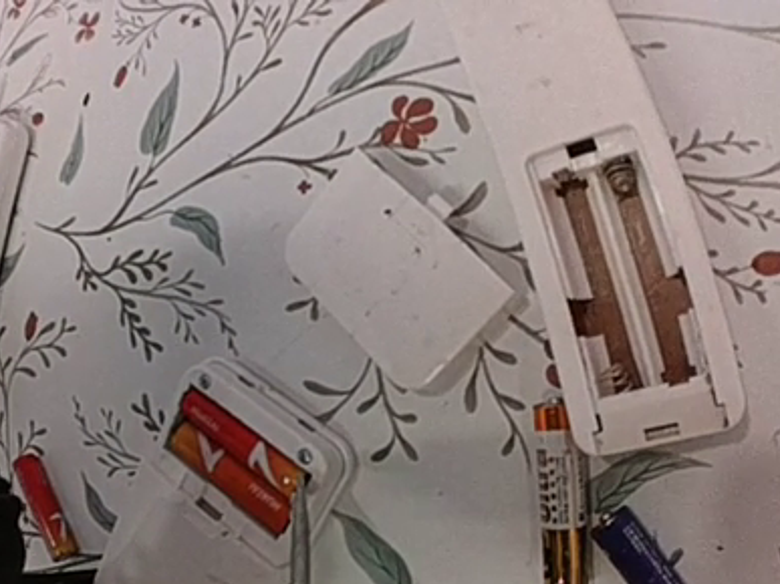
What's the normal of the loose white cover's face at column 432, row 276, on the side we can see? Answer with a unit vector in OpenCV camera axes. (-0.43, -0.05, -0.90)
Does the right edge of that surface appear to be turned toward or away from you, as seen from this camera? toward me
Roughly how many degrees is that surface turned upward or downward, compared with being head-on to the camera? upward by 4 degrees
